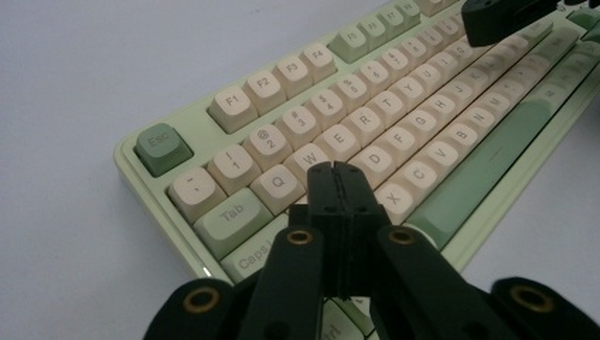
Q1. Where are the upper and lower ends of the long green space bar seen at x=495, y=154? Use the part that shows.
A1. x=598, y=45 and x=419, y=237

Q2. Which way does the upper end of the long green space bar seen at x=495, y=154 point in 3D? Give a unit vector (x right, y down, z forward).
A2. (0.74, -0.53, 0.41)

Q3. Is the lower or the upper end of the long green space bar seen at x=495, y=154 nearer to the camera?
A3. the lower end

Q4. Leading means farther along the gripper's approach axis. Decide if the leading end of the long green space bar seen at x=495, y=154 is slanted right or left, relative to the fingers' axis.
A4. right

